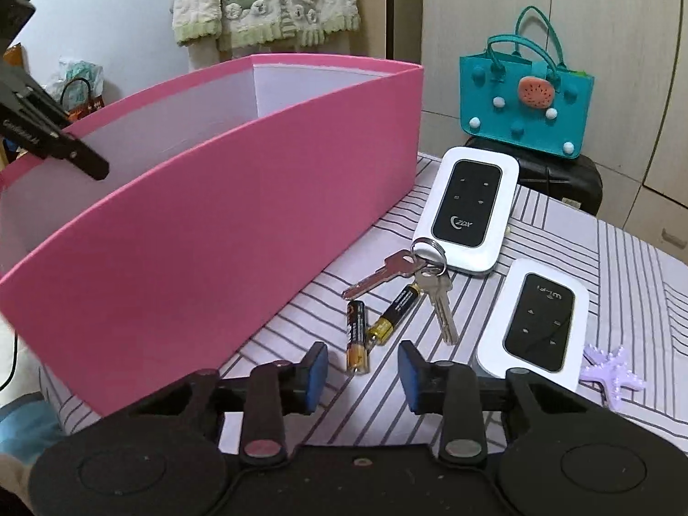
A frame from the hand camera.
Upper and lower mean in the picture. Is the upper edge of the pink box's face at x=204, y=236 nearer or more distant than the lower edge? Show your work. Normal (right, down, forward): [0.81, 0.37, -0.46]
Result: Nearer
